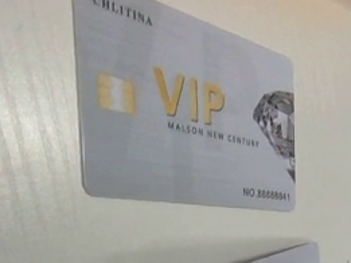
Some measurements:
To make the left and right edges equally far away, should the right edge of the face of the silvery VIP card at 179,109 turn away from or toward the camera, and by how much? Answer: turn it 41 degrees toward the camera
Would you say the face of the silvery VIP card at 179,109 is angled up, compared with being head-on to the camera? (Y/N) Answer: Y
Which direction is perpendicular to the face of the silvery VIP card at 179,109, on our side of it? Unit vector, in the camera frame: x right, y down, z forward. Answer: [0.64, -0.19, -0.75]
